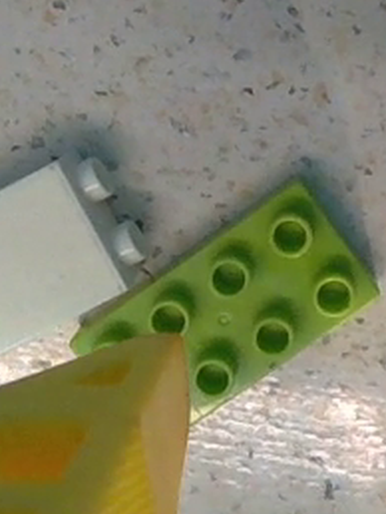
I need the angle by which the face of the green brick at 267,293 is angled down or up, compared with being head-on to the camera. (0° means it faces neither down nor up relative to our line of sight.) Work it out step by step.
Normal (right, down, forward): (-0.16, 0.27, -0.95)
Result: 18 degrees down
